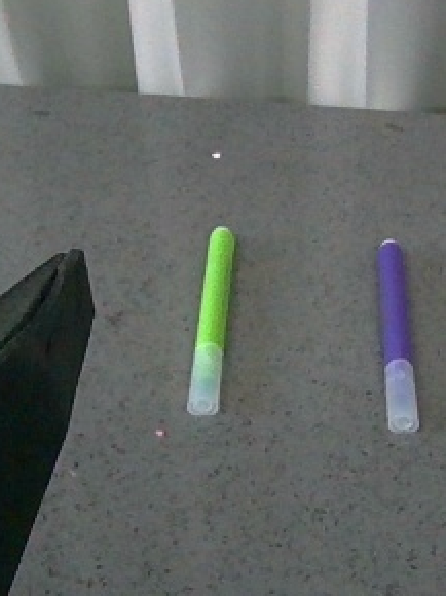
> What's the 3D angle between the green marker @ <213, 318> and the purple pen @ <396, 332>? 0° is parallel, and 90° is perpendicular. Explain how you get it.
Ends: upper <223, 226>; lower <202, 414>
Axis, lower to upper (right, down, forward): (0.07, -0.71, 0.70)
Other ends: upper <389, 239>; lower <403, 431>
Other axis, lower to upper: (0.11, -0.70, 0.71)
Result: 3 degrees
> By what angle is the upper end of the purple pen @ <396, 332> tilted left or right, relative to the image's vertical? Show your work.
Ends: upper <389, 239>; lower <403, 431>
Result: Left by 4 degrees
